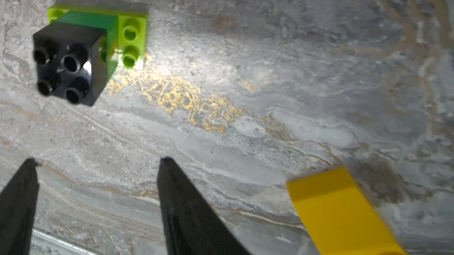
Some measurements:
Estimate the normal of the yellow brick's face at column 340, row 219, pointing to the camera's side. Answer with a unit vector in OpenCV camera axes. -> x=-0.34, y=-0.07, z=-0.94
